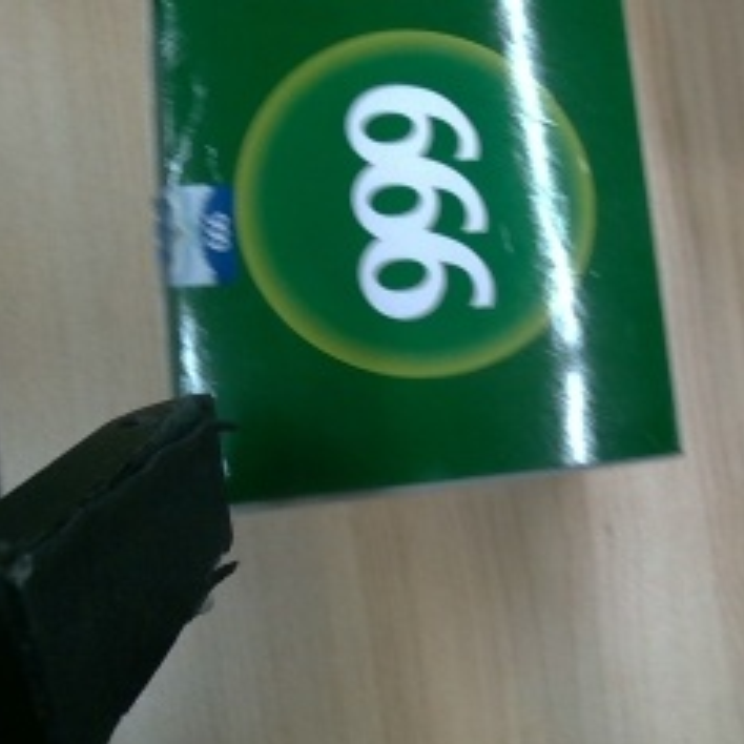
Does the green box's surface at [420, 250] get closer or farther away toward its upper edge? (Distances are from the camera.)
farther away
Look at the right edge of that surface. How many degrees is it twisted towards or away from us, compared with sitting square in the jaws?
5 degrees away
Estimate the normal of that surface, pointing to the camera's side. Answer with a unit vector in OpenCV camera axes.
[-0.10, -0.09, -0.99]
